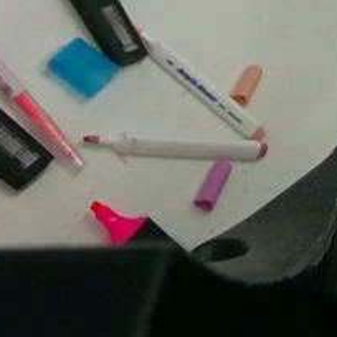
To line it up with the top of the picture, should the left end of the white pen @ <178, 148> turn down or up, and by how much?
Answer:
Turn it 4° down
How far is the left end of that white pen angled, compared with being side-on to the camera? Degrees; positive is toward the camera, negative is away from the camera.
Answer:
22
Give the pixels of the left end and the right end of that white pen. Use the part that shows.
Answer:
<82, 142> and <266, 153>
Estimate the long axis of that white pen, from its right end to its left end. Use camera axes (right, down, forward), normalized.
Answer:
x=-0.93, y=-0.08, z=-0.37
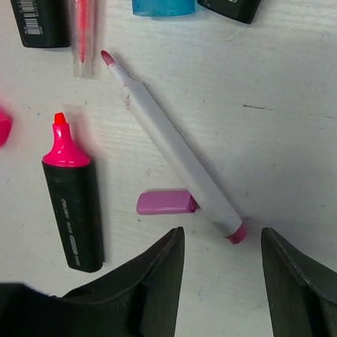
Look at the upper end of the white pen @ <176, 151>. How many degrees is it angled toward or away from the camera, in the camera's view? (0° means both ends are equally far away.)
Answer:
5° away
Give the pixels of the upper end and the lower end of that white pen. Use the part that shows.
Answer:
<104, 49> and <239, 242>
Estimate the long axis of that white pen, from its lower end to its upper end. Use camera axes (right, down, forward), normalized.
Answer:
x=-0.57, y=-0.82, z=0.05
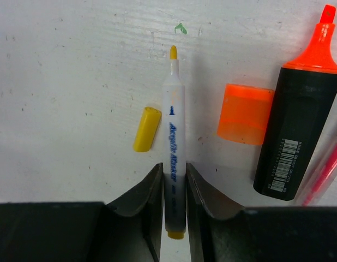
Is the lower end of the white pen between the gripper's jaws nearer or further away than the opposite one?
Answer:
Further away
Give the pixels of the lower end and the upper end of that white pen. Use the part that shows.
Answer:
<175, 238> and <172, 46>
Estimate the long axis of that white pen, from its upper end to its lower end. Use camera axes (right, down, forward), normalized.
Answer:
x=0.02, y=0.99, z=0.16
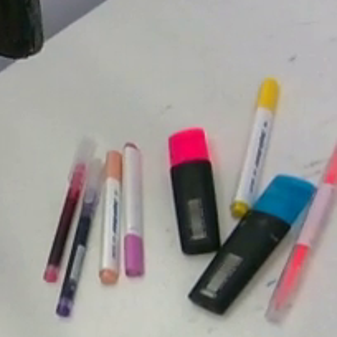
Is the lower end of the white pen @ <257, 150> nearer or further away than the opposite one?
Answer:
Nearer
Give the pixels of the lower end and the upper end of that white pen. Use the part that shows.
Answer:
<240, 219> and <274, 78>
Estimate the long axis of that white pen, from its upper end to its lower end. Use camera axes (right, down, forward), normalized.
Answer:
x=-0.20, y=0.77, z=-0.60
